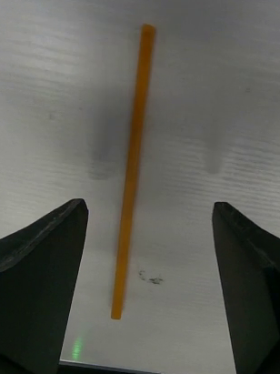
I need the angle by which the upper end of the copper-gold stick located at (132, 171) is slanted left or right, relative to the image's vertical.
6 deg right.

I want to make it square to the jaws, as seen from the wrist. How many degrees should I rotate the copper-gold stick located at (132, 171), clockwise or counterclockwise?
Turn it 8 deg counterclockwise.

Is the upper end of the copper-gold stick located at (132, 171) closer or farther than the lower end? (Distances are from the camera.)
Closer.

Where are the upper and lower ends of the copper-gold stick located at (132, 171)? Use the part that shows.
(148, 24) and (115, 319)

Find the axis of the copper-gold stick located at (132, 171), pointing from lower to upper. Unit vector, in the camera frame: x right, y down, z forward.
x=0.10, y=-0.72, z=-0.68

